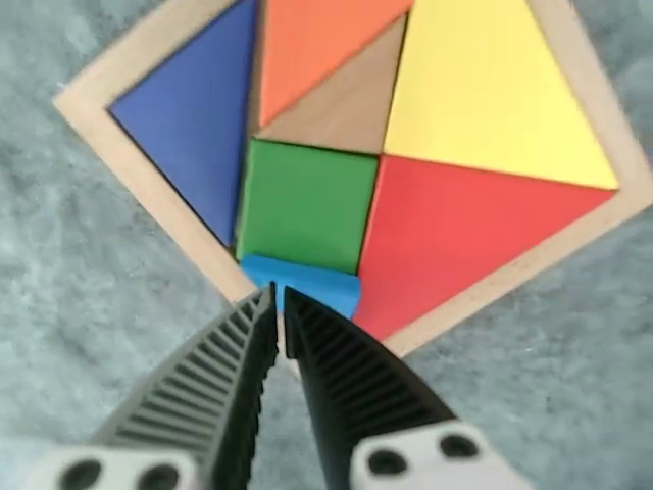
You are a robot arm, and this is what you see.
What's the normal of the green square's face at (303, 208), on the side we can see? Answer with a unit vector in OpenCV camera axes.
[0.01, 0.40, -0.92]

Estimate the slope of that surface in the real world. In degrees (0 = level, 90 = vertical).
1°

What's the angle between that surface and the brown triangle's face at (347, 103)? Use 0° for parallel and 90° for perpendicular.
1°

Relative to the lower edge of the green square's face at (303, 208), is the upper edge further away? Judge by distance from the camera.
No

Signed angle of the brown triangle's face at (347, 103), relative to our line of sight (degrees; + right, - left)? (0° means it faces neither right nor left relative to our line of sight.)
2

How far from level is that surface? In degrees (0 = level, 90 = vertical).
1°

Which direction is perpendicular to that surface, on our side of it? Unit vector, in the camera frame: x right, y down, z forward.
[0.00, 0.39, -0.92]

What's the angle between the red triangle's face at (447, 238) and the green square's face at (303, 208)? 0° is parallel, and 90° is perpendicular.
1°

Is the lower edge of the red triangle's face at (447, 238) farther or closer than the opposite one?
Farther

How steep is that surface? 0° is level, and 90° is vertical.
1°

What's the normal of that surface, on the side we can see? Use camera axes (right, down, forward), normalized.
[-0.01, 0.41, -0.91]

